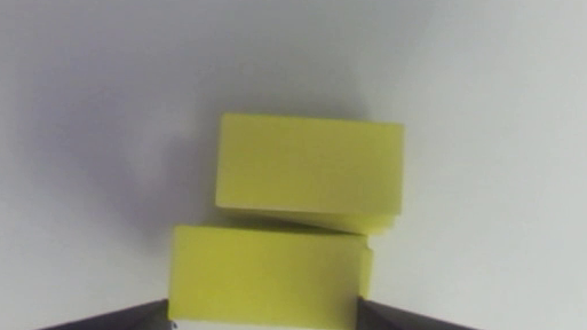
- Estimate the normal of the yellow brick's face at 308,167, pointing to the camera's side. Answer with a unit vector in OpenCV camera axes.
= x=0.07, y=-0.03, z=-1.00
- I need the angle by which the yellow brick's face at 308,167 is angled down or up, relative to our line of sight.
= 1 deg up.
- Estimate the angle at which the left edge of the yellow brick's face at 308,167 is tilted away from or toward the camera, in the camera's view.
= 6 deg toward.
